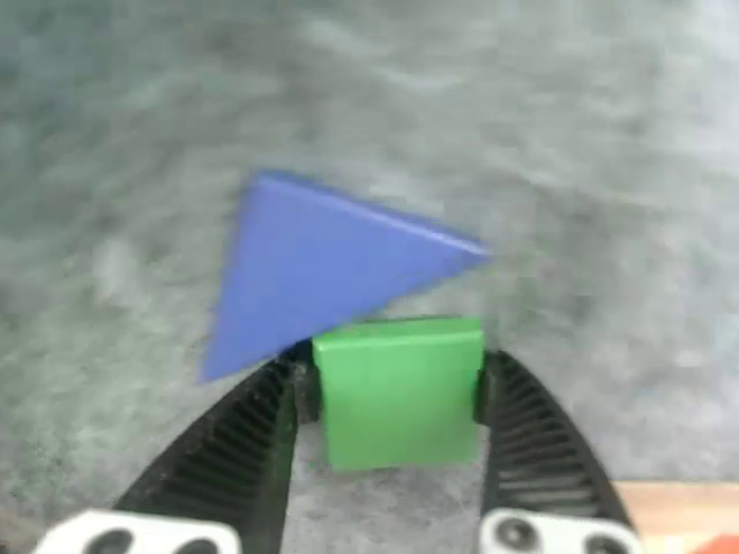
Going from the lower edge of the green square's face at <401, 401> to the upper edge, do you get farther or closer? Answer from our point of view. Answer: closer
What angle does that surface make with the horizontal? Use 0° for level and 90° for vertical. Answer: 2°
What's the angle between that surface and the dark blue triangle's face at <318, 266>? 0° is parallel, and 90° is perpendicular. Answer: 4°
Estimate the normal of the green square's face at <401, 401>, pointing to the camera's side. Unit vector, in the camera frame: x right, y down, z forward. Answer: x=0.04, y=0.47, z=-0.88
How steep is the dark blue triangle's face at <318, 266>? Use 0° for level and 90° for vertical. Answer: 3°
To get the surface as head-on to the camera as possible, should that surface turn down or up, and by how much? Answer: turn it up by 24°
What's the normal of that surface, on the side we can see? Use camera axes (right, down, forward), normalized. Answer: x=0.00, y=0.42, z=-0.91
